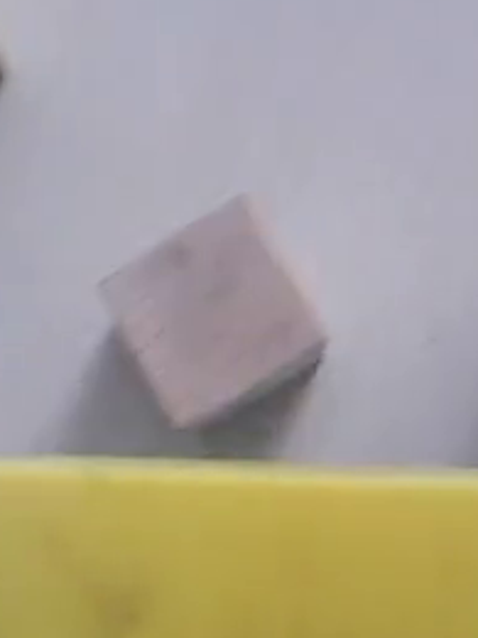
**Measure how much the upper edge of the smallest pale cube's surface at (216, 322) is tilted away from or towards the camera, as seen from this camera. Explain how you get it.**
Normal (right, down, forward): x=-0.05, y=-0.15, z=-0.99
Result: away by 9°

